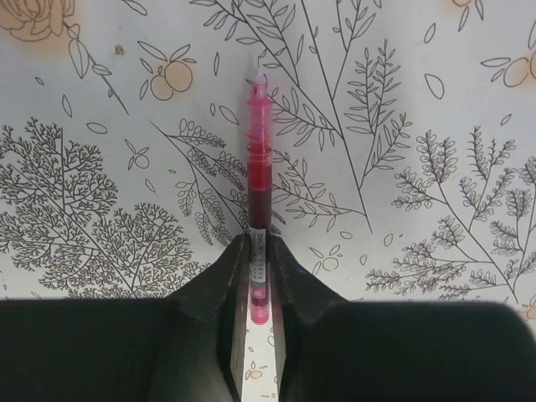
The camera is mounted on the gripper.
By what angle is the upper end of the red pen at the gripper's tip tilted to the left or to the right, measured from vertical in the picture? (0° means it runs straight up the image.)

0°

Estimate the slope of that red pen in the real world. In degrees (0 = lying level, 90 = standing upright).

5°

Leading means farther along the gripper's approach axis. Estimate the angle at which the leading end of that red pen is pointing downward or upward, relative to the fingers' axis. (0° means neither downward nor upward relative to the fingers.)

up by 64°

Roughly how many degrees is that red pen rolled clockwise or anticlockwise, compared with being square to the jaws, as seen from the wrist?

0°

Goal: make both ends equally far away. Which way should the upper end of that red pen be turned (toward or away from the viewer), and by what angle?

turn it away from the viewer by 27°

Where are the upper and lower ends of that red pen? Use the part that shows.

(x=260, y=71) and (x=260, y=323)

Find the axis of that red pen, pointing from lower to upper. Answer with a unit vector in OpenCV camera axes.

(0.01, -0.91, -0.41)

